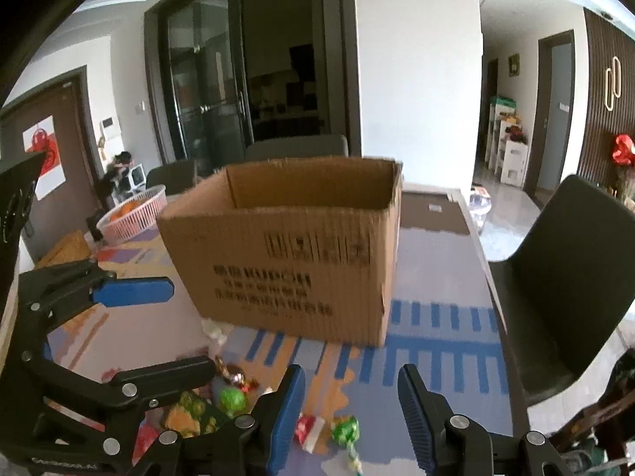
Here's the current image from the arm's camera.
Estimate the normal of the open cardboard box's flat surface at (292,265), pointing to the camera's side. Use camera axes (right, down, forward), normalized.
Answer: (-0.31, 0.53, -0.79)
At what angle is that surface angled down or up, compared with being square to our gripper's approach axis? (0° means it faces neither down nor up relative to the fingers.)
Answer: down by 31°
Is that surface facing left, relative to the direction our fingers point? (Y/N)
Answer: Y
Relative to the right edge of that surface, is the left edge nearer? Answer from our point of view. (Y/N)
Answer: N
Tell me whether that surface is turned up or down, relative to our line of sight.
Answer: down
